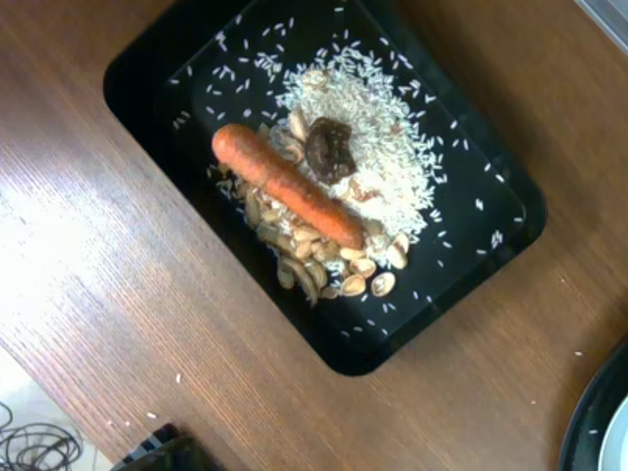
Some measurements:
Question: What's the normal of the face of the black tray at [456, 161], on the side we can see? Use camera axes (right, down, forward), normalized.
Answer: (-0.29, 0.01, -0.96)

